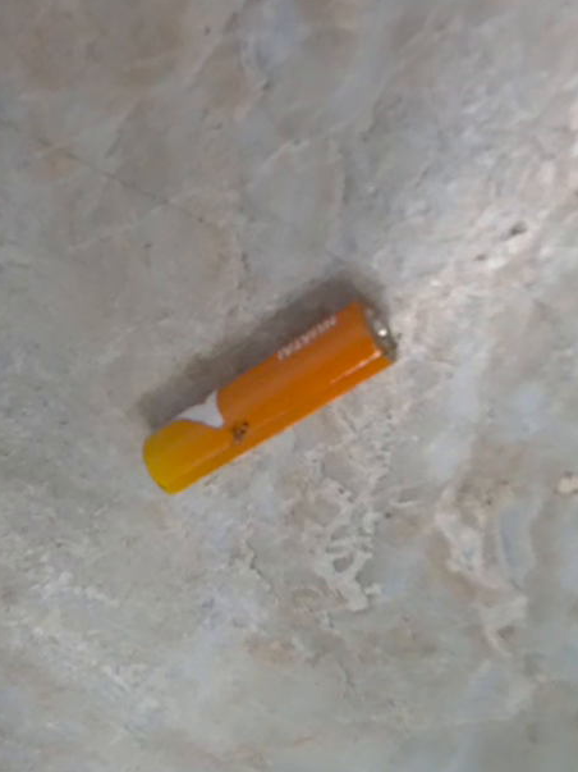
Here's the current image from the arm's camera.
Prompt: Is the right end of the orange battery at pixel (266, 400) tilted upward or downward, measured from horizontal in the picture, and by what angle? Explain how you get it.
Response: Ends: right (385, 325); left (150, 473)
Result: 32 degrees up.

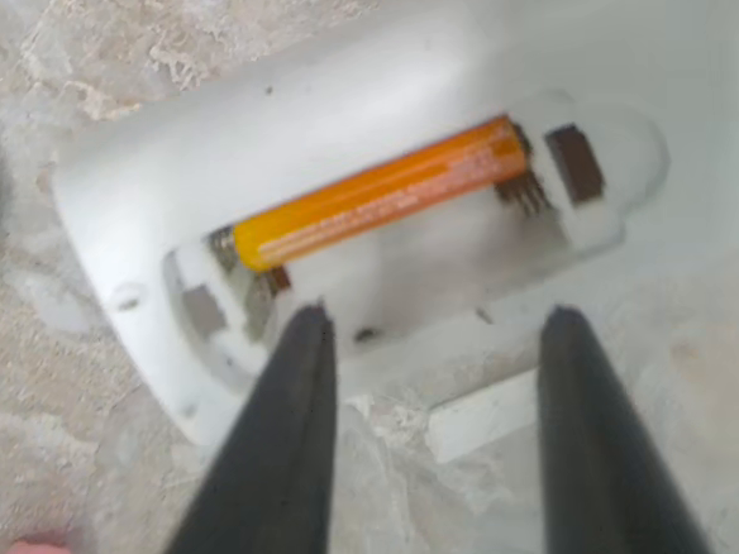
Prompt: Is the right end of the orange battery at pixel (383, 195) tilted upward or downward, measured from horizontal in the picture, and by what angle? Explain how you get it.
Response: Ends: right (522, 140); left (236, 254)
Result: 22 degrees up.

